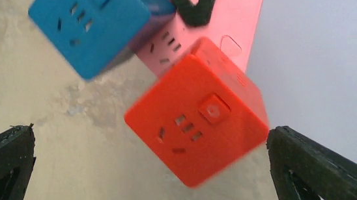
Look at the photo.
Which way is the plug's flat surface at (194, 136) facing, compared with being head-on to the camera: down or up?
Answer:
down
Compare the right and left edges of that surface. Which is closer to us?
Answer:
the right edge
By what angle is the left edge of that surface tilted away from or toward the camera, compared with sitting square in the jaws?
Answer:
away from the camera by 17°
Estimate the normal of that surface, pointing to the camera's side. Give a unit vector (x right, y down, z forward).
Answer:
(-0.20, 0.41, -0.89)
